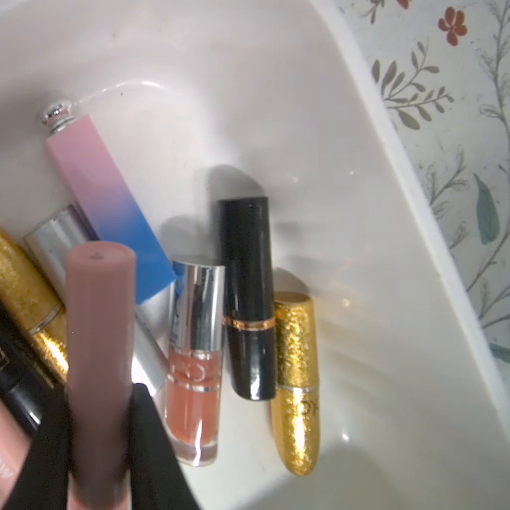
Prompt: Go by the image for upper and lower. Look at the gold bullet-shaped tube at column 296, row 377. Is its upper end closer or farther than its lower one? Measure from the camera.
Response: Closer.

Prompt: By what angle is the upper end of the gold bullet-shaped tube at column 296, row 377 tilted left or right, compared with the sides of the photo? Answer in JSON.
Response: {"direction": "left", "degrees": 1}

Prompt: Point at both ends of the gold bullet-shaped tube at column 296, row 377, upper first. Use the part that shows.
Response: column 295, row 292 and column 297, row 475

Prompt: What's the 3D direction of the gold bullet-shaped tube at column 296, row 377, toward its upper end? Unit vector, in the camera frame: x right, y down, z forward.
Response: (0.00, -0.97, -0.24)

